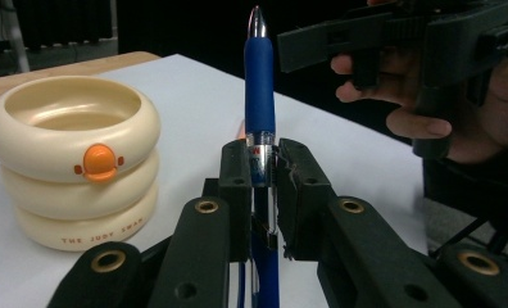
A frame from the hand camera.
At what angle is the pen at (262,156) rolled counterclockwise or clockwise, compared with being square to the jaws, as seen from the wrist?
Counterclockwise by 1 degree
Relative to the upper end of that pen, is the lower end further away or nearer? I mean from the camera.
Nearer
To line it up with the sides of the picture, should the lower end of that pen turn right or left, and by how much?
Turn it left by 2 degrees
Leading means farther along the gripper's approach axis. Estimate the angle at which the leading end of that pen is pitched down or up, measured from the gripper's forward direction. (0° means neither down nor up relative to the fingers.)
Up by 61 degrees
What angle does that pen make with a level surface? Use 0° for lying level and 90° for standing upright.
42 degrees
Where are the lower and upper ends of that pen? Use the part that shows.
(266,307) and (257,6)
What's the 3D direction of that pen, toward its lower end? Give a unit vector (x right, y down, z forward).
[0.02, 0.98, -0.20]
